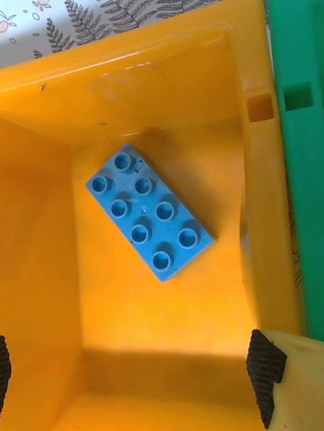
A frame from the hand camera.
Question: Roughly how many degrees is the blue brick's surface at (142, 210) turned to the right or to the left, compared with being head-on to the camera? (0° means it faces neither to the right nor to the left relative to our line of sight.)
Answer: To the left by 17 degrees.

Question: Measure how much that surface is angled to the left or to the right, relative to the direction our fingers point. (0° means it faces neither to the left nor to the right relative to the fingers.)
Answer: To the left by 23 degrees.

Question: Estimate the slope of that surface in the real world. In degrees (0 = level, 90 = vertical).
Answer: 3 degrees.

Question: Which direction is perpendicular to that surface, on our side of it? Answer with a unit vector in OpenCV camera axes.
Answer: (-0.24, -0.06, -0.97)

